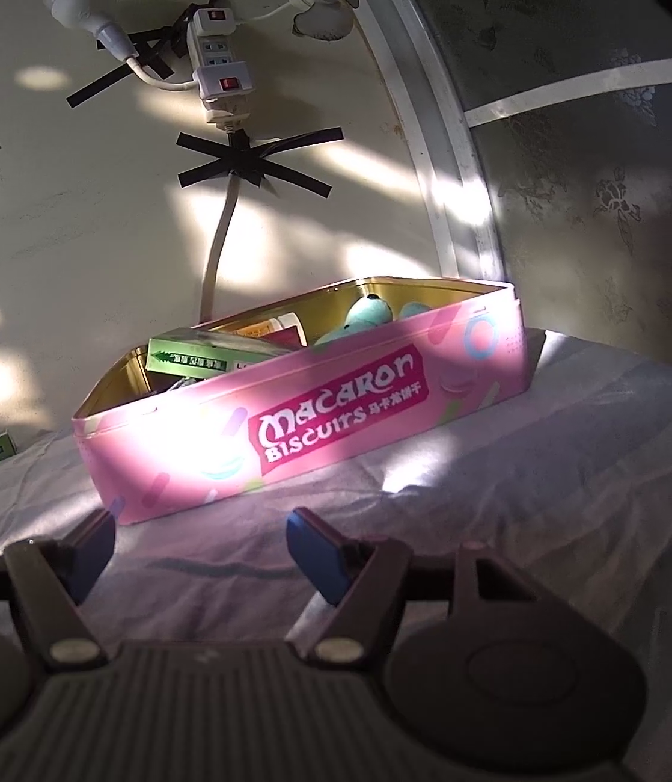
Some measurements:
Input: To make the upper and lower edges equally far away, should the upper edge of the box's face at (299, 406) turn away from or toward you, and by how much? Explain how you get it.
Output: Normal (right, down, forward): (0.31, 0.25, -0.92)
Result: turn it 17 degrees away from me
